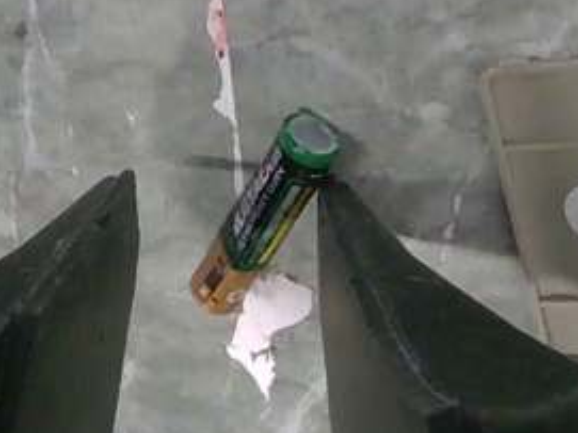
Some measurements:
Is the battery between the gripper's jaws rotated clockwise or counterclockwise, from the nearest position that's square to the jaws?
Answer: Clockwise
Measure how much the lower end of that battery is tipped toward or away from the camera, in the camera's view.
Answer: Away from the camera by 35°
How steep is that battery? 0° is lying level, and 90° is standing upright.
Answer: 10°
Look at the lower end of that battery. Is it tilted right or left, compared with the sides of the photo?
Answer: Left
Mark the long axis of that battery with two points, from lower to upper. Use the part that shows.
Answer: (203, 308) and (326, 119)
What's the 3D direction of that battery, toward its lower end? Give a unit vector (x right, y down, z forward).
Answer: (-0.47, 0.69, 0.56)
